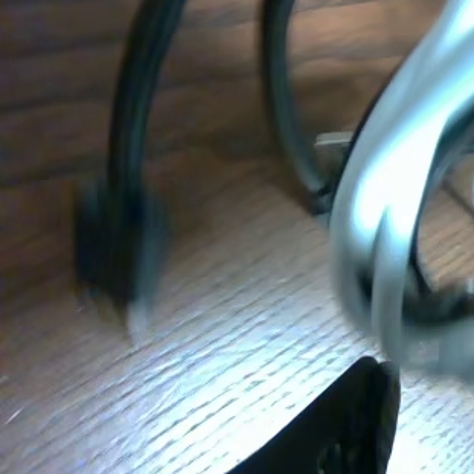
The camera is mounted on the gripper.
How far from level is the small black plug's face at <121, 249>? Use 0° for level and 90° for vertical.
0°
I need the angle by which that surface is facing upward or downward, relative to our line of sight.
Down by 4°
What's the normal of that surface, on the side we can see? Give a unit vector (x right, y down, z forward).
[0.17, 0.06, -0.98]
